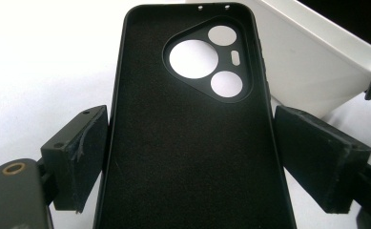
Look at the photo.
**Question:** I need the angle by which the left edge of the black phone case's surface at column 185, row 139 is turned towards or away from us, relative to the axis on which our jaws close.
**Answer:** 0 deg

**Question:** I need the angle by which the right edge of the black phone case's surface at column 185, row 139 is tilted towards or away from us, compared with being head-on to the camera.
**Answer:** 4 deg away

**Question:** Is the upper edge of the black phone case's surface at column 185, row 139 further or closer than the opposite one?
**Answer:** Further

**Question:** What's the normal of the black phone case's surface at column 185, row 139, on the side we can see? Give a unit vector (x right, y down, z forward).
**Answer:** [0.07, -0.43, -0.90]

